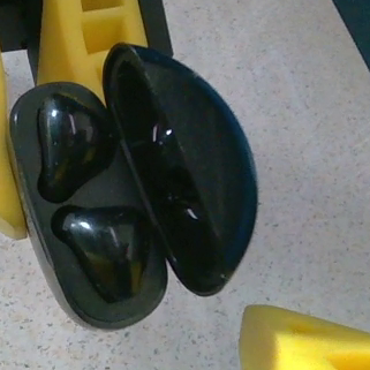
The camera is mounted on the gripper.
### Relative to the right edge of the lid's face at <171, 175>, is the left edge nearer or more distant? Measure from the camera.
more distant

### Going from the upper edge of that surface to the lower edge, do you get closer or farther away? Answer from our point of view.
farther away

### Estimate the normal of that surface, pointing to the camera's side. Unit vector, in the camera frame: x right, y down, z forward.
(-0.80, 0.25, -0.55)

